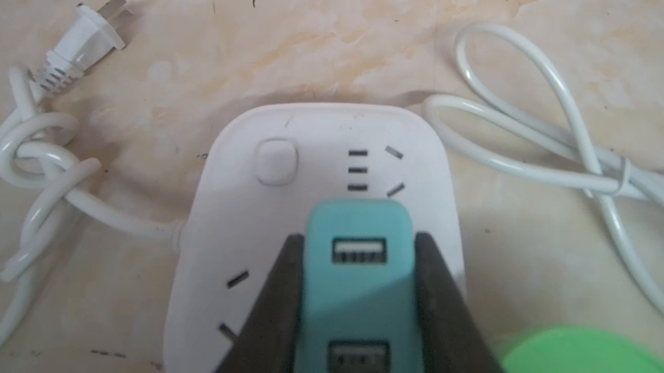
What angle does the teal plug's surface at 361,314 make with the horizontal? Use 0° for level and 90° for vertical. 13°
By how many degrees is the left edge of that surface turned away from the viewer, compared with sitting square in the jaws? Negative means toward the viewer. 1
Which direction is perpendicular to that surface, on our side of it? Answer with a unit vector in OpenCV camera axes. x=-0.08, y=-0.06, z=-0.99
